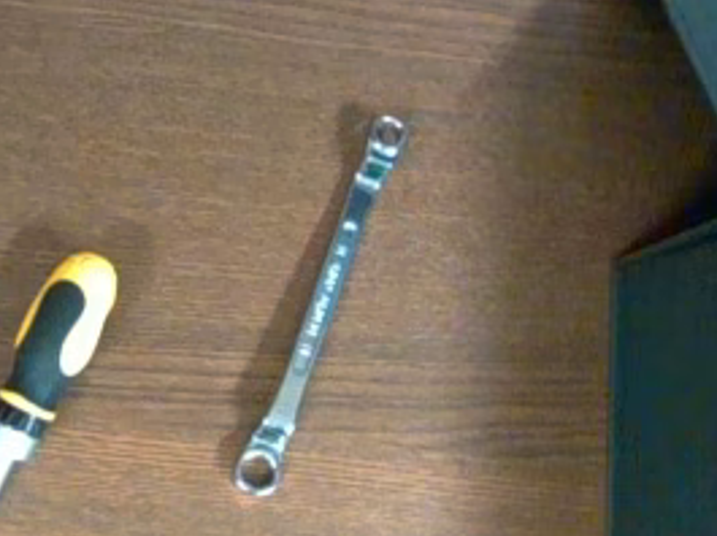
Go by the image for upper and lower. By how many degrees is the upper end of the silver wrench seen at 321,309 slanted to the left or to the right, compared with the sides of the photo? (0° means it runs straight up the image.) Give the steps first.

Ends: upper 391,116; lower 253,495
Result: 20 deg right

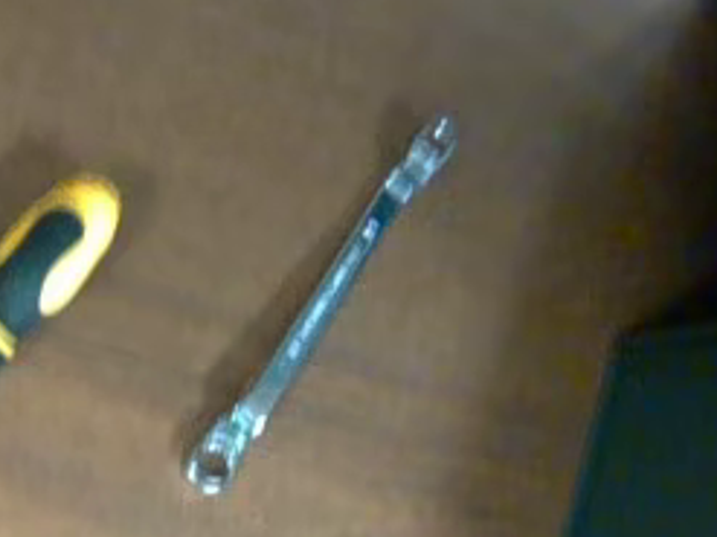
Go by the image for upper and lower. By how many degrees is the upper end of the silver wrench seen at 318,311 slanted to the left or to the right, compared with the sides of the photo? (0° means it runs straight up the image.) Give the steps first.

Ends: upper 447,116; lower 199,490
Result: 34 deg right

